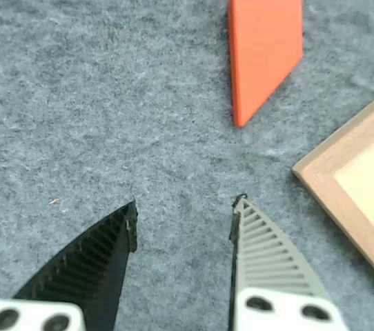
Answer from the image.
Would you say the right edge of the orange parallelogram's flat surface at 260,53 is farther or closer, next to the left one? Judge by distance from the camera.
Farther
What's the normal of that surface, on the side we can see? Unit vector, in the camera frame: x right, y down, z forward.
[0.09, 0.20, -0.97]
